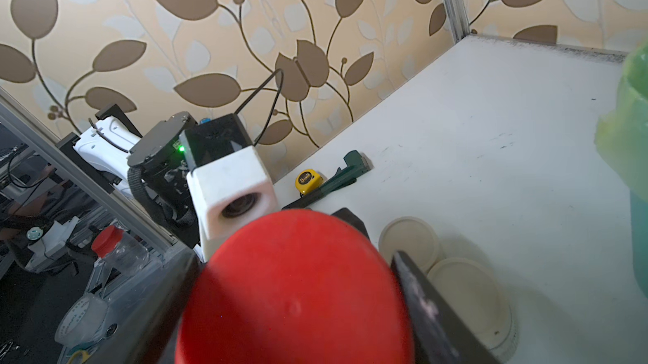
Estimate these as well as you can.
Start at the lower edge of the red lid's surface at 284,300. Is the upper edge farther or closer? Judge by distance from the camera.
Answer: Farther.
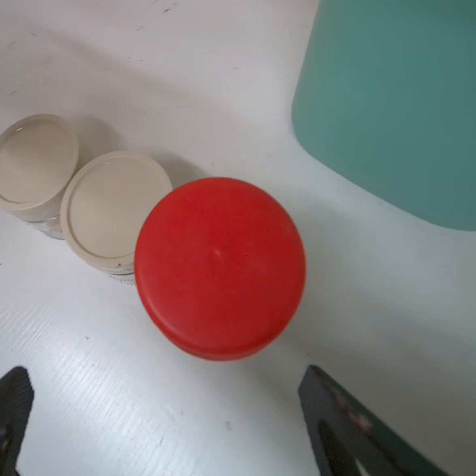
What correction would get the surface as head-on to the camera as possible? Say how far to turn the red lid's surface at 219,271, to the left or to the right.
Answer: Turn it left by 5 degrees.
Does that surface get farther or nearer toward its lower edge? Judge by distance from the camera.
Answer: Nearer.
